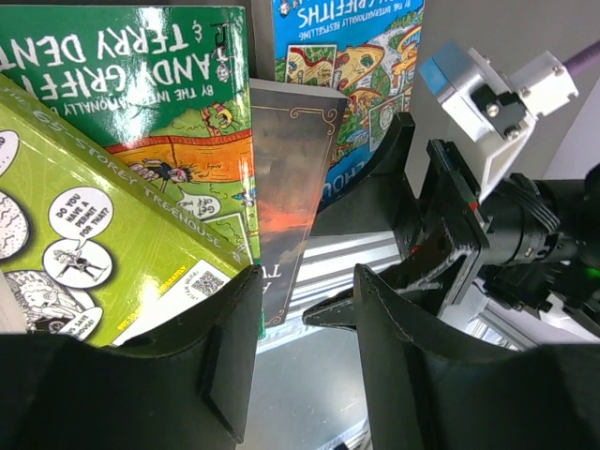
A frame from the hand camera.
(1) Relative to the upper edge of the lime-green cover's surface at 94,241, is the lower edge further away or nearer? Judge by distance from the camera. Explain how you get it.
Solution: Normal (right, down, forward): [0.31, 0.50, -0.81]
Result: Further away.
